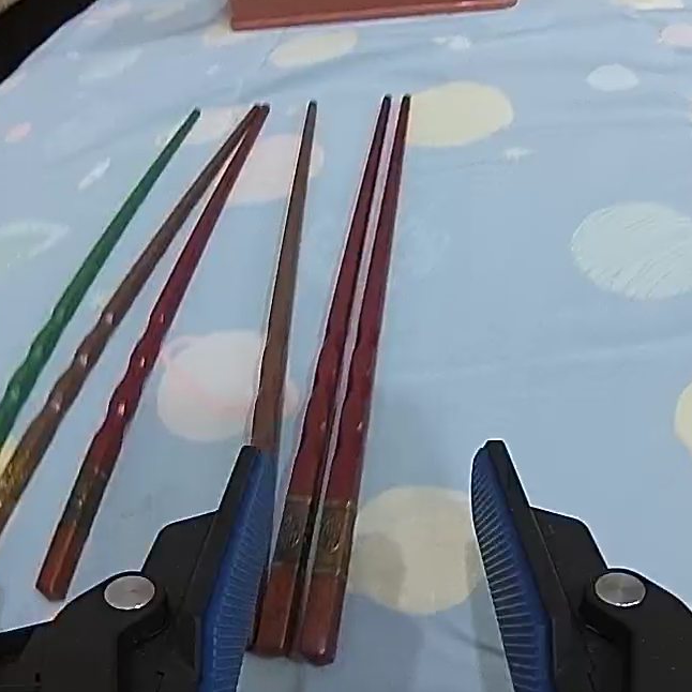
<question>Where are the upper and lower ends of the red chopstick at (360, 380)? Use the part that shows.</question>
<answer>(406, 95) and (313, 663)</answer>
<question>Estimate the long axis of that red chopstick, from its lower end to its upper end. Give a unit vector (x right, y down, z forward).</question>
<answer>[0.14, -0.76, 0.64]</answer>
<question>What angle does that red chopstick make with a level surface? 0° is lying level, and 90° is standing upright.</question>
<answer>1°</answer>
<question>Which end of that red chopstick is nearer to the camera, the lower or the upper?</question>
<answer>lower</answer>
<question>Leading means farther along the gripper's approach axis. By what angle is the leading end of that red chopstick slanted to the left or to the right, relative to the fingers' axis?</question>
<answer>8° right</answer>
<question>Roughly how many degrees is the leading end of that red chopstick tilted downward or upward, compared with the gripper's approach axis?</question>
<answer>31° up</answer>
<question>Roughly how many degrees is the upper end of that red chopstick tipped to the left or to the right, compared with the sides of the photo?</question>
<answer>9° right</answer>
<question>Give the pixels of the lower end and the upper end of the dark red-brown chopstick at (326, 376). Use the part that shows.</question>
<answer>(269, 656) and (387, 96)</answer>
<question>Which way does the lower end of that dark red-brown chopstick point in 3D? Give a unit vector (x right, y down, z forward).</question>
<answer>[-0.15, 0.75, -0.64]</answer>
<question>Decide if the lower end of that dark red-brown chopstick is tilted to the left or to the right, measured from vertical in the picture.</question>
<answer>left</answer>
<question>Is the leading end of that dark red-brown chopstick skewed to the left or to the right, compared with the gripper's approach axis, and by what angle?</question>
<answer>8° right</answer>
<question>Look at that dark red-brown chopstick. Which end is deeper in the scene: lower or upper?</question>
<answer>upper</answer>
